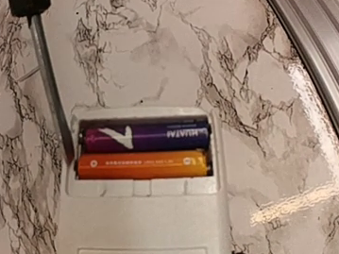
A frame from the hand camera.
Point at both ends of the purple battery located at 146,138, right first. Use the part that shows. 209,135 and 84,140
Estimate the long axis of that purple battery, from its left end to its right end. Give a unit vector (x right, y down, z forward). (1.00, -0.05, 0.00)
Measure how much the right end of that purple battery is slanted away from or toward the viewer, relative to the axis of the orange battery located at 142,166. 1° away.
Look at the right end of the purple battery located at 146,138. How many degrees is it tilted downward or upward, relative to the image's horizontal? 2° up.
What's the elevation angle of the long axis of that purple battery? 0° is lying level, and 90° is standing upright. 15°.
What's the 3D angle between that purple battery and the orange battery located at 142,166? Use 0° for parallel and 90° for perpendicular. 2°.
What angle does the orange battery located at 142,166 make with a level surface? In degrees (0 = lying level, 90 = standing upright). 14°.
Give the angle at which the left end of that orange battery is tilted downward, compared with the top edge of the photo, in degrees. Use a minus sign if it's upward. 3
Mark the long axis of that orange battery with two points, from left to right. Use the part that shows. 77,168 and 207,162
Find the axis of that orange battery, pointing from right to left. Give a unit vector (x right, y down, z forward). (-1.00, 0.06, 0.02)
